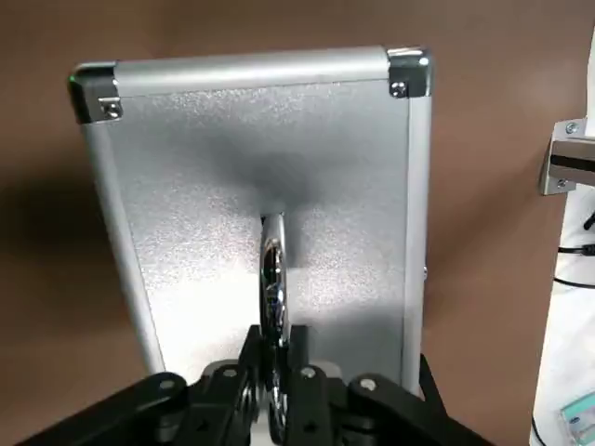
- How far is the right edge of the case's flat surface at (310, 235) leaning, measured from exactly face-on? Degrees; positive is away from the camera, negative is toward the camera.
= 8
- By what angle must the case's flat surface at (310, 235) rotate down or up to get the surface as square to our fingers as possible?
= Turn it 10 deg up.
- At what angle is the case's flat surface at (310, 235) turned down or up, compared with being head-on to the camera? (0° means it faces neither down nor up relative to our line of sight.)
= 18 deg down.
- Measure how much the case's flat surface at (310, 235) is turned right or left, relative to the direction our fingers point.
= 7 deg right.
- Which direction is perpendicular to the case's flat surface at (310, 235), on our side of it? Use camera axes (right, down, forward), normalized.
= (0.10, 0.28, -0.95)
